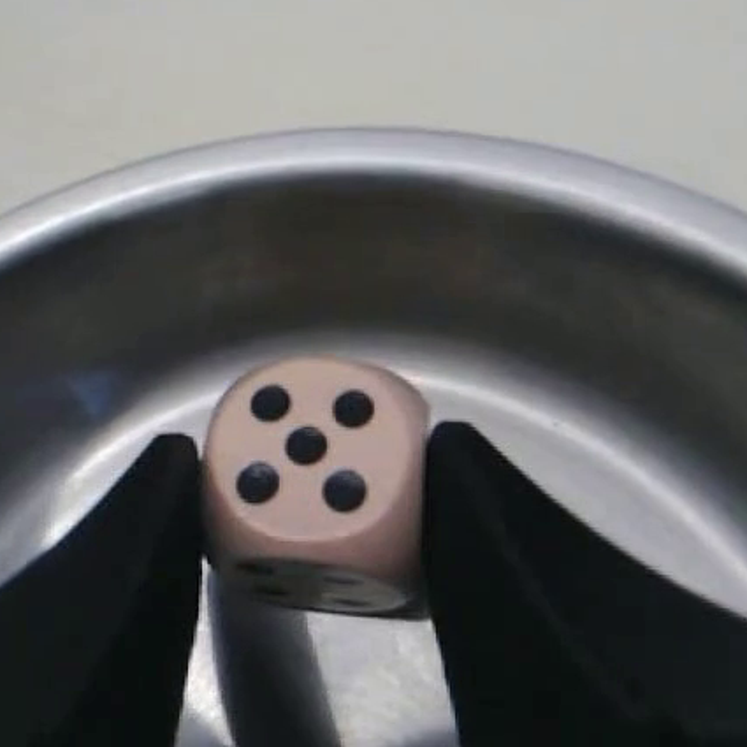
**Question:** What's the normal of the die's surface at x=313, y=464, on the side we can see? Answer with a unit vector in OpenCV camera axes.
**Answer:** [-0.02, -0.45, -0.89]

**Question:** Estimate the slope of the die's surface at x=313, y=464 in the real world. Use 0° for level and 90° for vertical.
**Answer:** 3°

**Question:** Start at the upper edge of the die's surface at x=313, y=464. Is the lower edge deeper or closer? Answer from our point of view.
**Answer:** closer

